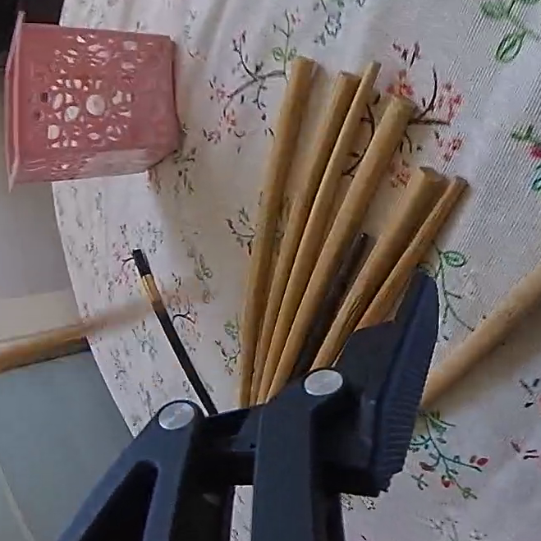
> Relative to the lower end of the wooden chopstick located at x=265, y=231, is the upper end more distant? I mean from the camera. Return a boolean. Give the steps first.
Ends: upper x=306, y=58; lower x=243, y=407
Axis, lower to upper (right, down, forward): [0.17, -0.84, -0.52]
Result: False
